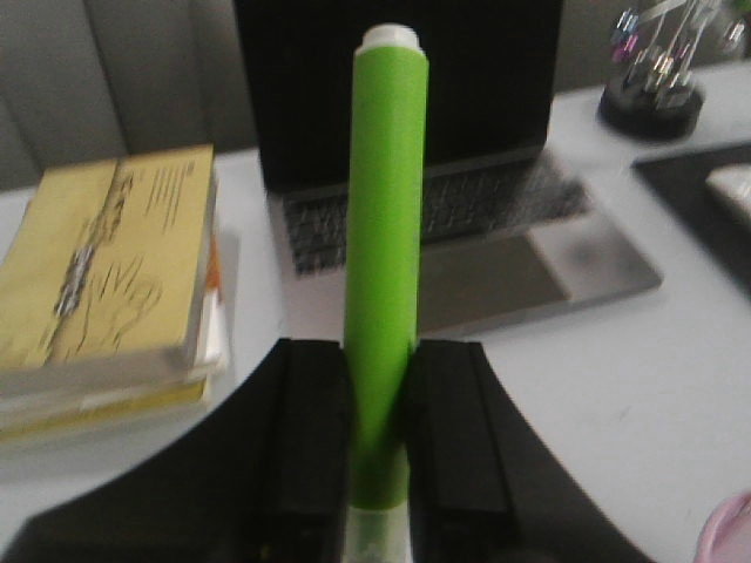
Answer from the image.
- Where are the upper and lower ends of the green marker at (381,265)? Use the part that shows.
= (390,25) and (373,509)
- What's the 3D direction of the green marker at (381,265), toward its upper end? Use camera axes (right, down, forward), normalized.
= x=0.03, y=-1.00, z=-0.09
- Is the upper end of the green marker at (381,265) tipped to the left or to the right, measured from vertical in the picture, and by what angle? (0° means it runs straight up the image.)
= to the right by 2 degrees
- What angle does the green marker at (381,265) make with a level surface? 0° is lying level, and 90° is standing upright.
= 49 degrees
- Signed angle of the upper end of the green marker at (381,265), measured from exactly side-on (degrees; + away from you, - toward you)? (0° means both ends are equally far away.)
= -4
